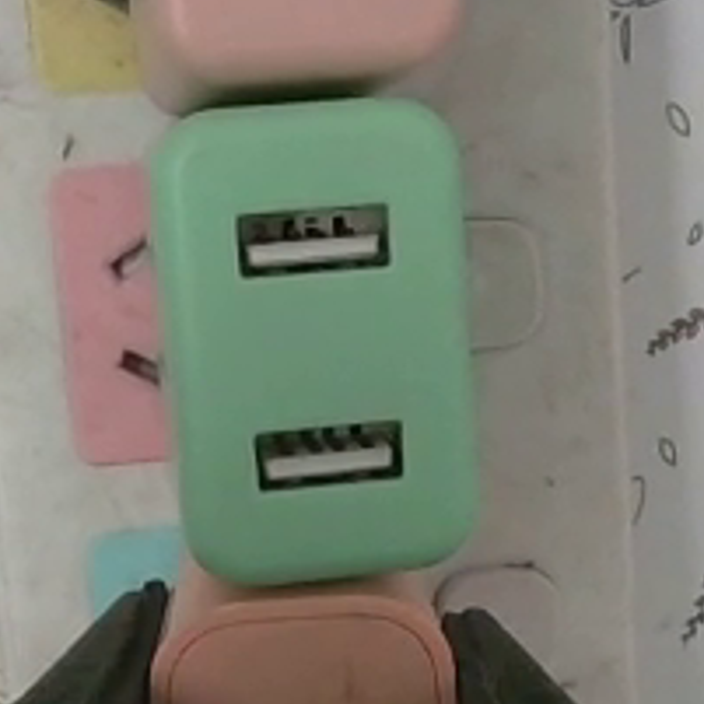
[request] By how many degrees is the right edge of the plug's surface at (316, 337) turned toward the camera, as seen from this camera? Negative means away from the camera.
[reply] -5
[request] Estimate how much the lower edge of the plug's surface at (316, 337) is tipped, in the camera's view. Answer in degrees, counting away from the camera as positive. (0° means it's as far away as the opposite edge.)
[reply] 6
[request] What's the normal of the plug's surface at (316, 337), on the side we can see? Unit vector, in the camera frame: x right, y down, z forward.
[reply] [0.11, 0.12, -0.99]
